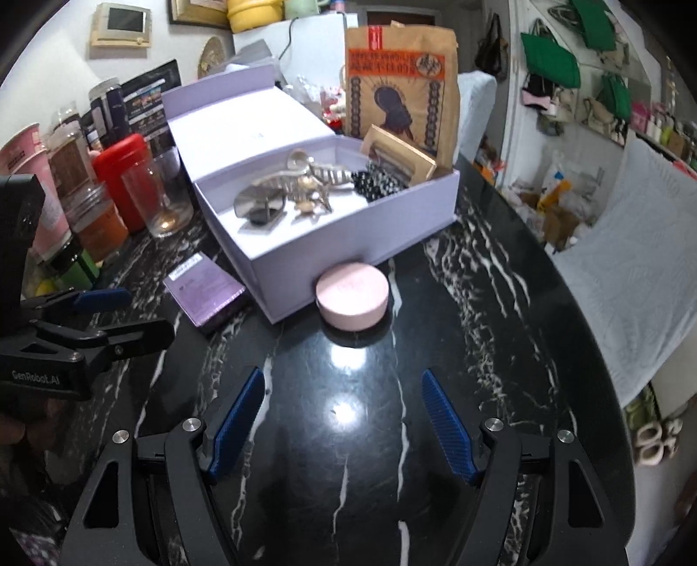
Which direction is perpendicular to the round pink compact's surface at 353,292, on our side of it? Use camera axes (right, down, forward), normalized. x=-0.05, y=-0.70, z=-0.71
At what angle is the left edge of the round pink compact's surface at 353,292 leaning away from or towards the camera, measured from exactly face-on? away by 3 degrees
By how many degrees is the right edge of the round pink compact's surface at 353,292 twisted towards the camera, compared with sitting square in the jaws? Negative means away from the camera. 4
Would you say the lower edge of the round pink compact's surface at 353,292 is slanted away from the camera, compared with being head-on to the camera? no
